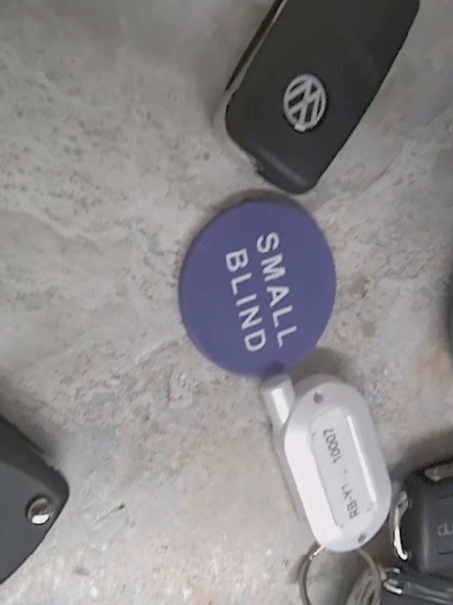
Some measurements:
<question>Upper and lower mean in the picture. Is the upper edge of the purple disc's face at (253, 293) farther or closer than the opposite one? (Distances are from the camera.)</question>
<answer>Closer</answer>
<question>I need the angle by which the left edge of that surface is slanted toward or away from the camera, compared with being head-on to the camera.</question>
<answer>Toward by 22°</answer>
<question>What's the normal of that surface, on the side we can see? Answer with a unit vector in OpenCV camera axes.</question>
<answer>[0.34, 0.21, -0.92]</answer>
